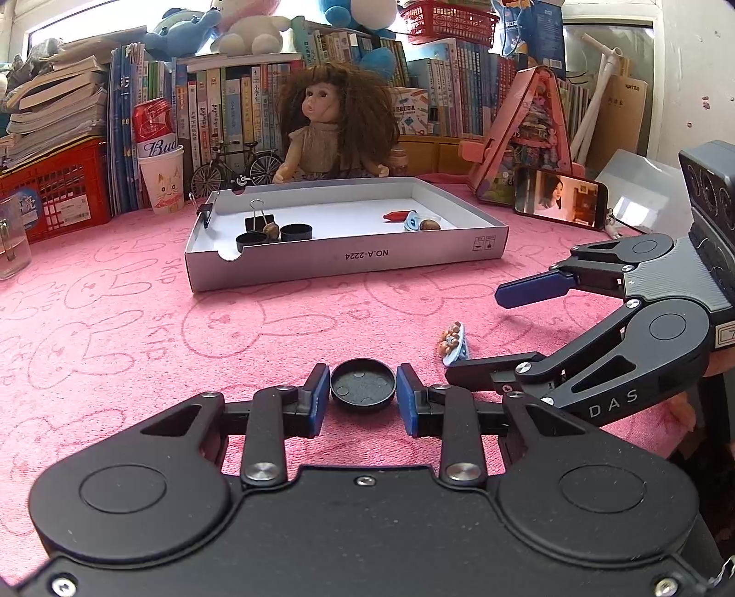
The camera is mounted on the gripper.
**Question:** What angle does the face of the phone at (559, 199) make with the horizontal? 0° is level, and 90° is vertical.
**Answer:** 71 deg

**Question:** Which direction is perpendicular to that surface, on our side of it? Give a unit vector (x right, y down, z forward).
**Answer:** [-0.23, 0.19, -0.95]

